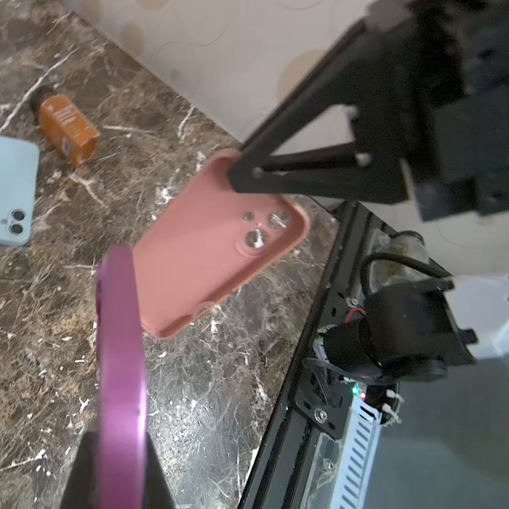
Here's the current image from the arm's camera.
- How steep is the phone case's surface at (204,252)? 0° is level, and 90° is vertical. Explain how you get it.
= Normal (right, down, forward): x=0.06, y=0.52, z=-0.85
Up: x=0.58, y=-0.46, z=-0.67
Result: 68°.
